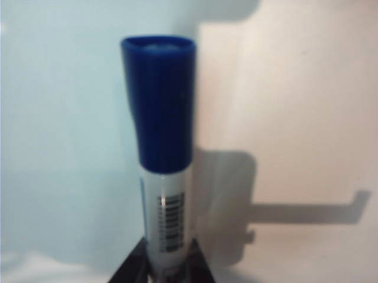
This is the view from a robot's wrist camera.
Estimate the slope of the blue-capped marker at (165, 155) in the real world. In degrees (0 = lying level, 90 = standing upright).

13 degrees

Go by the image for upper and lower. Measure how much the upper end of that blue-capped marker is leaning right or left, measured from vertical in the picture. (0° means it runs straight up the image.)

left by 3 degrees

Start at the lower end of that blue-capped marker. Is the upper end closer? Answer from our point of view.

yes

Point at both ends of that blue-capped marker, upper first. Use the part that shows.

(159, 35) and (171, 281)

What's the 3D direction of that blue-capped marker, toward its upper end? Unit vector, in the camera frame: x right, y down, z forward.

[-0.02, -0.95, -0.30]

